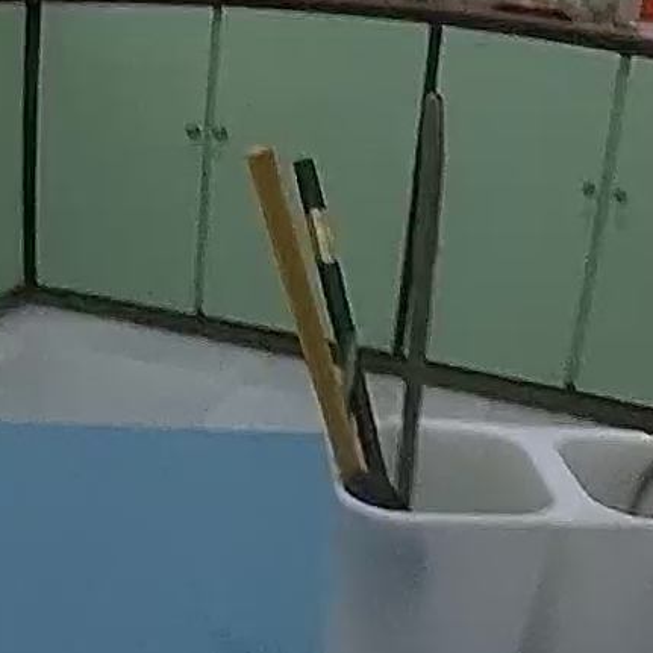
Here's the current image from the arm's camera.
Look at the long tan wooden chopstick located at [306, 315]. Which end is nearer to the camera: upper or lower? The upper end
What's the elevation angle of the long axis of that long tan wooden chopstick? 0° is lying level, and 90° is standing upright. 70 degrees
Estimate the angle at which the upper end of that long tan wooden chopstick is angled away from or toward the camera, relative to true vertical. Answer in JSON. {"direction": "toward", "degrees": 8}
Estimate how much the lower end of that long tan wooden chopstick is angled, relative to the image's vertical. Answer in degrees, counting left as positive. -16
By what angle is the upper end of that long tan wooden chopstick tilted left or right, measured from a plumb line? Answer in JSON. {"direction": "left", "degrees": 19}
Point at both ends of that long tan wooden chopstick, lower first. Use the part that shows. [354, 485] and [258, 146]
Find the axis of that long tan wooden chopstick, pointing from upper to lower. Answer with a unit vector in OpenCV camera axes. x=0.24, y=0.86, z=0.45
